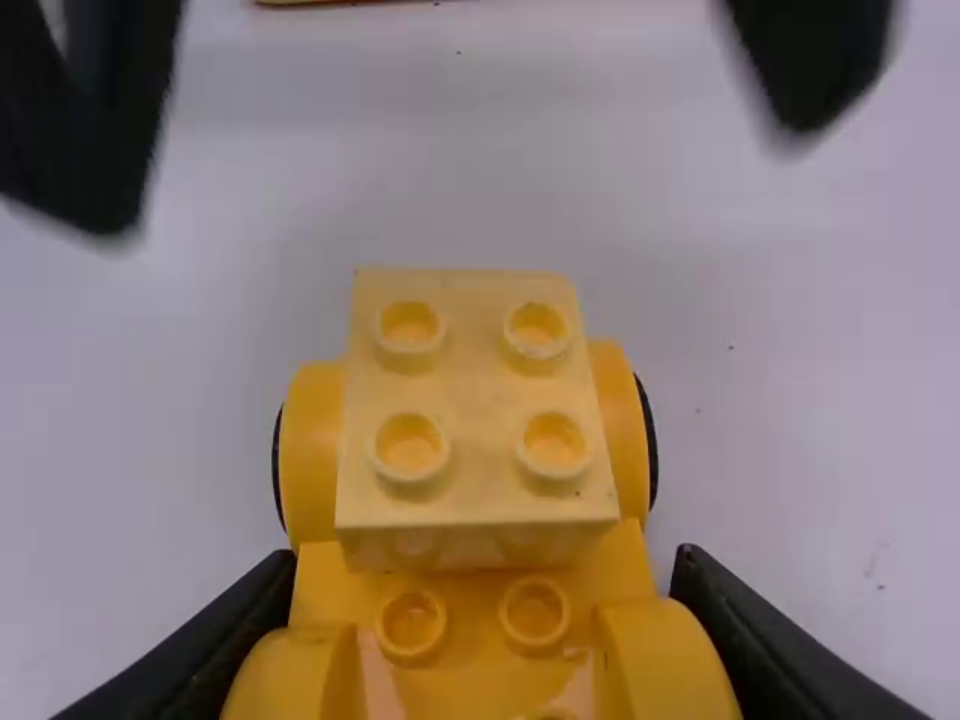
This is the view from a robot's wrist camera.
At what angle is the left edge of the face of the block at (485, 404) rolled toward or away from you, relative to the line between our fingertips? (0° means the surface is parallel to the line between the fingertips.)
toward by 2 degrees
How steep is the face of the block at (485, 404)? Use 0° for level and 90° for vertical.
14 degrees
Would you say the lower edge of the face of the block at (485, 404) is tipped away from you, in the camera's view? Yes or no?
no
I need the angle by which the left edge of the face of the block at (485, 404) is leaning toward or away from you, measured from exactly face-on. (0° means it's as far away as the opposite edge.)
toward by 2 degrees
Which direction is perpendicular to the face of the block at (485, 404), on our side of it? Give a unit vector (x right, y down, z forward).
x=0.02, y=-0.49, z=-0.87
